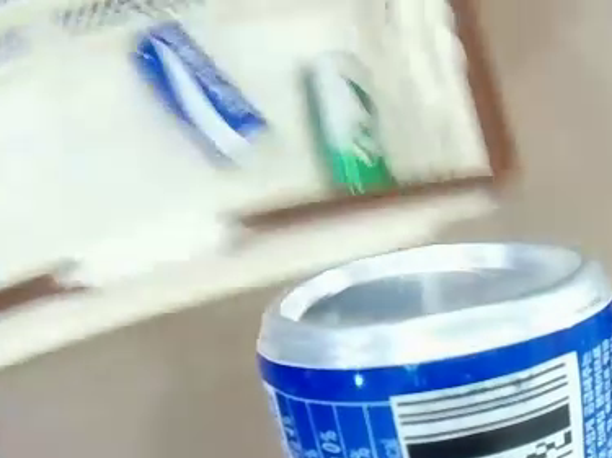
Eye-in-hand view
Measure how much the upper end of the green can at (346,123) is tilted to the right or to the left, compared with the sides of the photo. 14 degrees left.
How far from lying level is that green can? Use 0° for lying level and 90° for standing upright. 0 degrees.
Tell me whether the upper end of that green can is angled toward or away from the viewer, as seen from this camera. Away.
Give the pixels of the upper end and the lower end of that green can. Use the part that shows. (329,54) and (363,193)
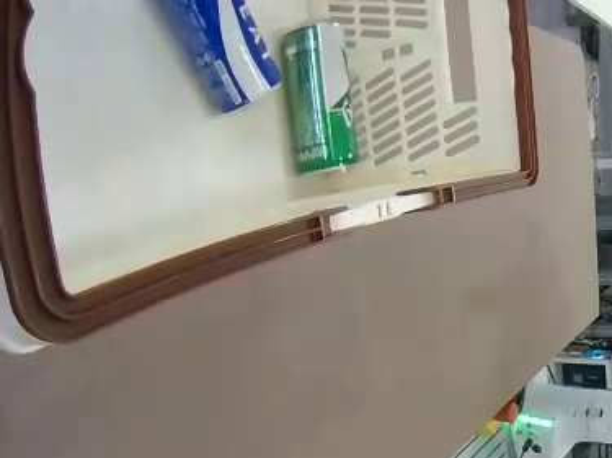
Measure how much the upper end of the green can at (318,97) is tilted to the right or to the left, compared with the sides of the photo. 7 degrees left.
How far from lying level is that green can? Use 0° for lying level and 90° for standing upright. 0 degrees.
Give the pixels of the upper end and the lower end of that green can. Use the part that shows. (310,25) and (327,170)
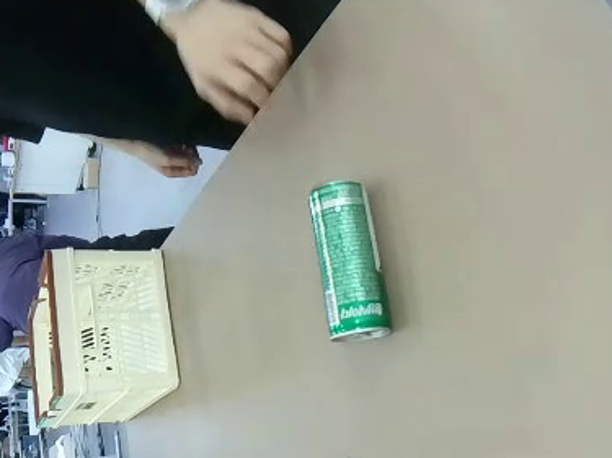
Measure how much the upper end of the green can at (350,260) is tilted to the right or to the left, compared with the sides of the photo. 10 degrees left.
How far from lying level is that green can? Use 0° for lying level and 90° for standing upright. 1 degree.
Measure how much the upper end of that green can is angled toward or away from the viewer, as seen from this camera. 13 degrees away.
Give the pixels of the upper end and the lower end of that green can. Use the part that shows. (335,181) and (362,340)
